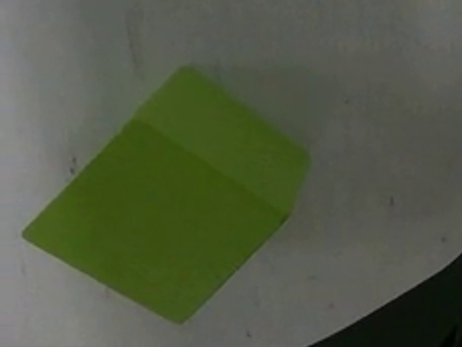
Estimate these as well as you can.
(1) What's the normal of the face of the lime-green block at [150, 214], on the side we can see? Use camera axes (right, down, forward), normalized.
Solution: x=-0.18, y=0.40, z=-0.90
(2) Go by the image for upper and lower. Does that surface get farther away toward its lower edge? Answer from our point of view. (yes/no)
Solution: Yes.
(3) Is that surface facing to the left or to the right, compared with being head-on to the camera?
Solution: Left.
